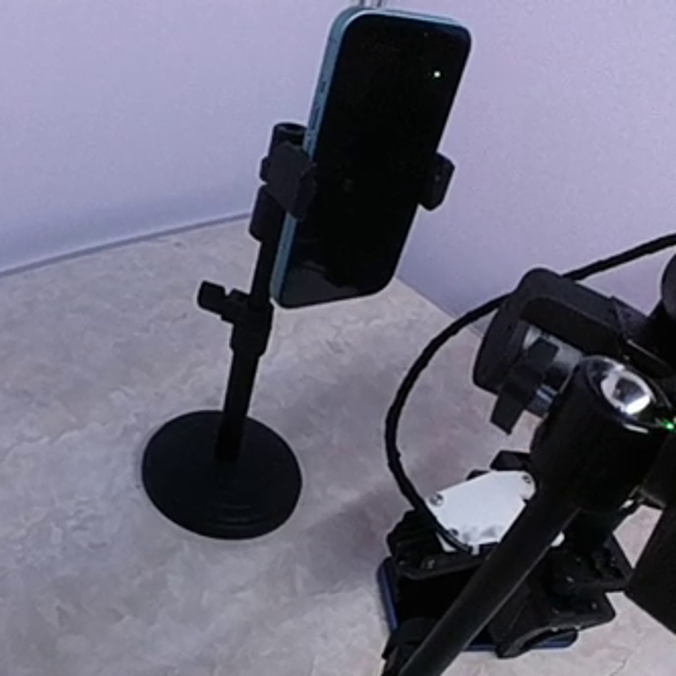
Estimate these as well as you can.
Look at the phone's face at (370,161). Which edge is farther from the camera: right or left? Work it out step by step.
Normal (right, down, forward): x=0.54, y=0.61, z=-0.57
Result: The right edge

